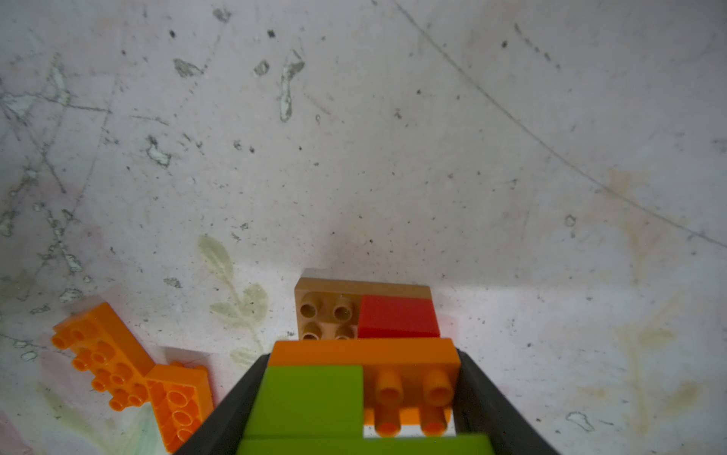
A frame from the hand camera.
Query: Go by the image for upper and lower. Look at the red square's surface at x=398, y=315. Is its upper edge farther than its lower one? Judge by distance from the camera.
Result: Yes.
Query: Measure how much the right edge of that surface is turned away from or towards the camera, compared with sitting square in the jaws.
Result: 0°.
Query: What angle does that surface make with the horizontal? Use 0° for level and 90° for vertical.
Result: 89°.
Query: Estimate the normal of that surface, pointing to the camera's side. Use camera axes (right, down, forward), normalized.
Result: x=0.01, y=-0.92, z=-0.39
